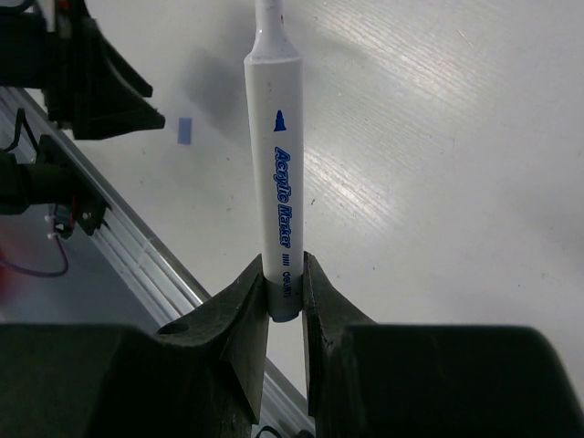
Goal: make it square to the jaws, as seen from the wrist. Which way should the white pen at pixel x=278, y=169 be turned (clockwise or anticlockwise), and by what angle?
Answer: 0°
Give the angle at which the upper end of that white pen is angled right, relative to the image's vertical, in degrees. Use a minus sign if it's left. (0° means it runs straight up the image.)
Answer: -3
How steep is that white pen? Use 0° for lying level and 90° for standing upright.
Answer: 24°
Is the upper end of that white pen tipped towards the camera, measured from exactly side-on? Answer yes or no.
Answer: yes
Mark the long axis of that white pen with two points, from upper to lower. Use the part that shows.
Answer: x=270, y=0 and x=286, y=321
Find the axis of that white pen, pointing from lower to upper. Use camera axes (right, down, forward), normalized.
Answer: [-0.02, -0.81, -0.59]
